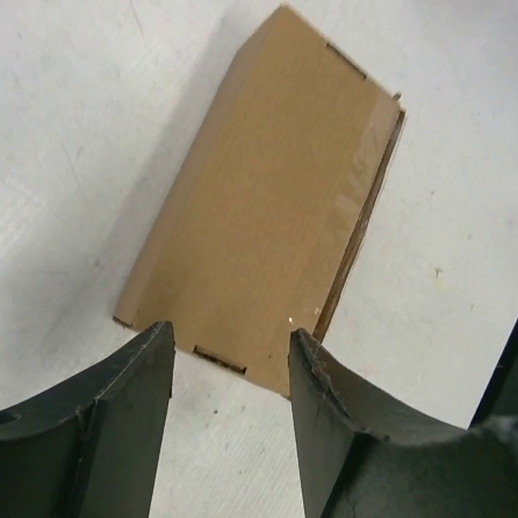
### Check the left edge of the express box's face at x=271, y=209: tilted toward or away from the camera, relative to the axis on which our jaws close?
Toward.

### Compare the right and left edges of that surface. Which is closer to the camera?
Left.

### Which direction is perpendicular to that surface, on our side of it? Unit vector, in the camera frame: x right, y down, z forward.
[0.44, -0.06, -0.90]

